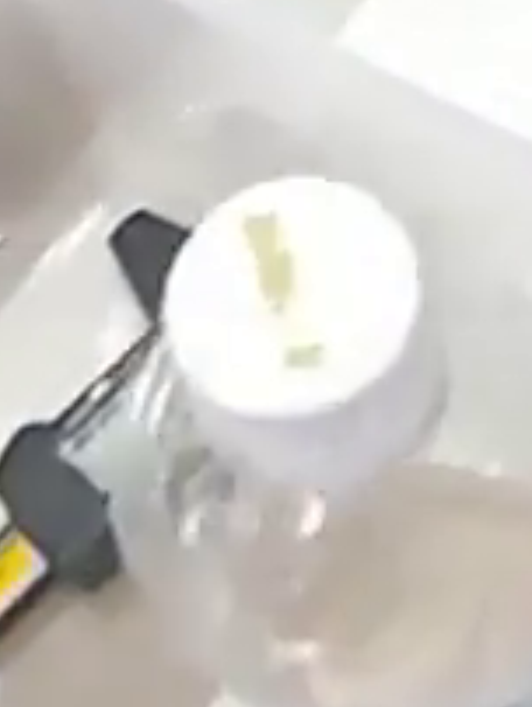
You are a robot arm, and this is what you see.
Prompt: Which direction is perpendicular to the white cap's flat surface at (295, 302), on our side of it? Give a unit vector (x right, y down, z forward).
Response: (-0.13, -0.29, -0.95)

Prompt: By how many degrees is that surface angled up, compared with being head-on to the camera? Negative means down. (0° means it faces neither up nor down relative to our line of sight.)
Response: 19

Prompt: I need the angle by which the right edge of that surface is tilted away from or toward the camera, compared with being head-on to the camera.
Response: Toward by 7 degrees

